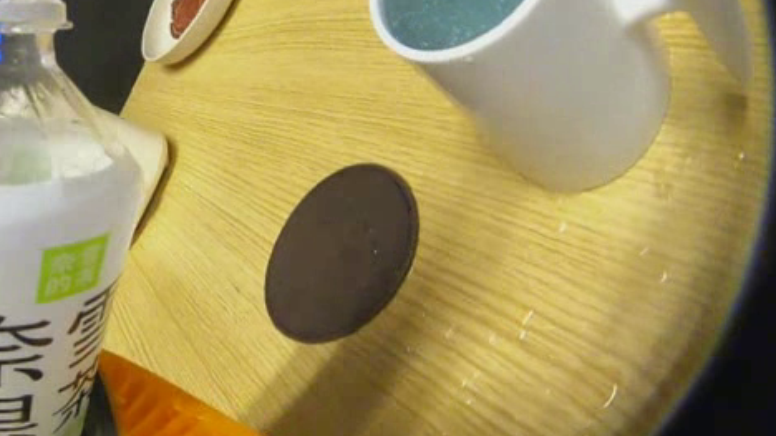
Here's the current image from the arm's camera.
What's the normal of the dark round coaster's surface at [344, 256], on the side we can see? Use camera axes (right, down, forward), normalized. x=-0.59, y=-0.37, z=-0.72
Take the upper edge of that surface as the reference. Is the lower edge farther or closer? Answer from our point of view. closer
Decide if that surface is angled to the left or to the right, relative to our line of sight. left
